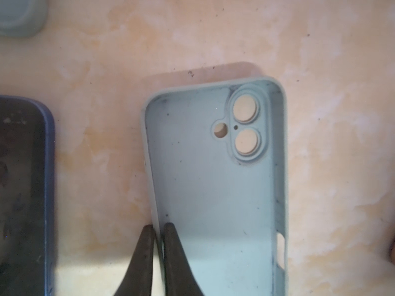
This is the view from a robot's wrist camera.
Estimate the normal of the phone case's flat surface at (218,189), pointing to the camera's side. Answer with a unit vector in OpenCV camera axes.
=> (0.32, 0.17, -0.93)
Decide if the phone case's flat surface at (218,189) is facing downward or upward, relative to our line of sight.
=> Down
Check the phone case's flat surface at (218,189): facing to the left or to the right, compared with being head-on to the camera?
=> Right
